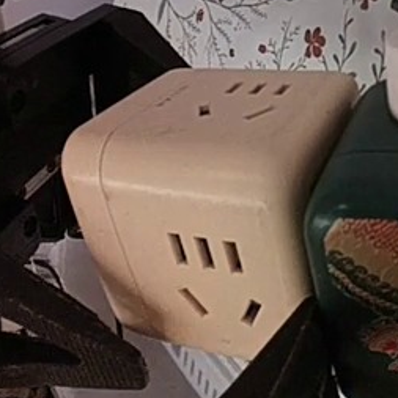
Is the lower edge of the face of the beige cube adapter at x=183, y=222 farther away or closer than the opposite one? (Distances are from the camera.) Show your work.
Normal (right, down, forward): x=-0.46, y=0.50, z=-0.73
Result: farther away
